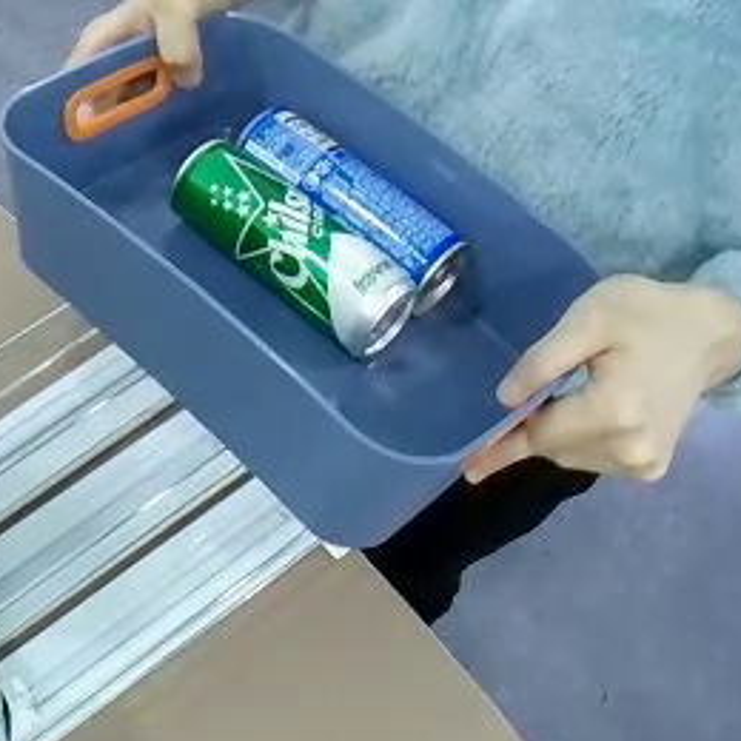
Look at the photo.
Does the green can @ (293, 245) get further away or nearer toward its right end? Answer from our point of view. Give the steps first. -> Ends: right (397, 333); left (185, 163)
Axis, left to right (right, down, forward): [0.73, 0.65, -0.24]
Result: Nearer
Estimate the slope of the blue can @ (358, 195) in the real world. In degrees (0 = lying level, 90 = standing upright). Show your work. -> Ends: right (459, 276); left (252, 120)
Axis, left to right (right, down, forward): [0.72, 0.64, -0.26]
Up: [0.24, -0.56, -0.79]
Result: 2°
